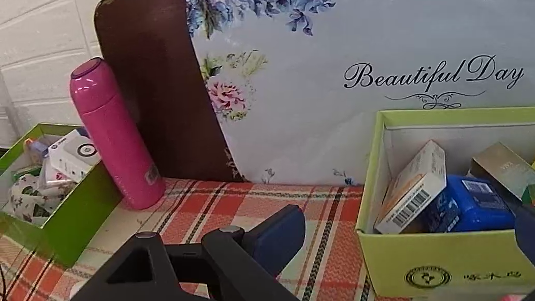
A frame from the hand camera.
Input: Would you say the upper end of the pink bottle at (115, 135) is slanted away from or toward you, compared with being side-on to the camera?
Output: Toward.
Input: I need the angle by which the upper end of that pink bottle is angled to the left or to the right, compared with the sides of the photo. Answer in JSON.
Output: {"direction": "left", "degrees": 24}
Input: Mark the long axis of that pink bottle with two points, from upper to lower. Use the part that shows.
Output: (86, 61) and (152, 206)
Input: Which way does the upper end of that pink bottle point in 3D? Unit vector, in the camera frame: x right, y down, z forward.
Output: [-0.25, -0.80, -0.55]
